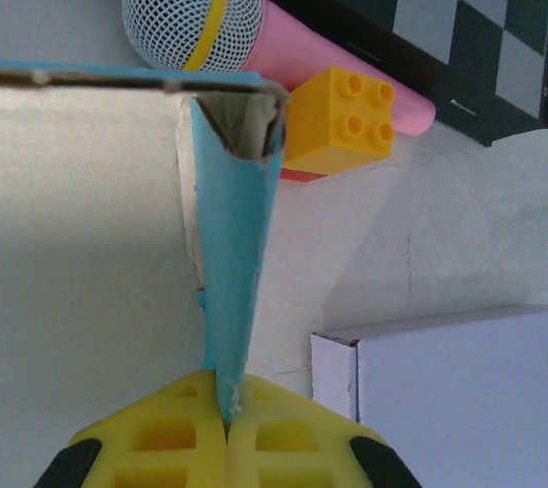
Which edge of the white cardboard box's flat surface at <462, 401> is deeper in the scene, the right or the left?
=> right
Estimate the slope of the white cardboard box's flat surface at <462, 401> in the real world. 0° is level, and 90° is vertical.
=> 1 deg
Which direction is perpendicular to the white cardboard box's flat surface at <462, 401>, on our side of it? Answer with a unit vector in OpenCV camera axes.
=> x=0.51, y=-0.03, z=-0.86
